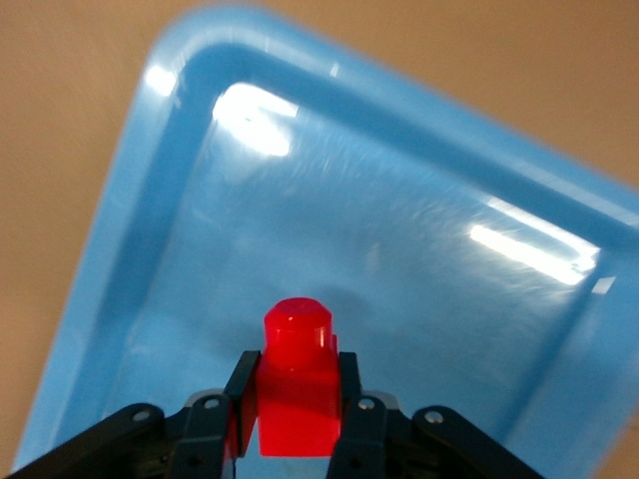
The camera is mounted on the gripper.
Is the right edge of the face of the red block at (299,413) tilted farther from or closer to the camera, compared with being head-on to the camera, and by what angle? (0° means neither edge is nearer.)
Closer to the camera by 7 degrees

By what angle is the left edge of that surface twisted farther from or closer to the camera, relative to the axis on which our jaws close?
Farther from the camera by 3 degrees

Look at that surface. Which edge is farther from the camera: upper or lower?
The lower edge

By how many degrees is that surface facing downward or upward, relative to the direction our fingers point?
Downward by 2 degrees

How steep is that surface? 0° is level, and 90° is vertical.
6 degrees

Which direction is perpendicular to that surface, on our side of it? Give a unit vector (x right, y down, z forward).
x=-0.06, y=0.11, z=-0.99

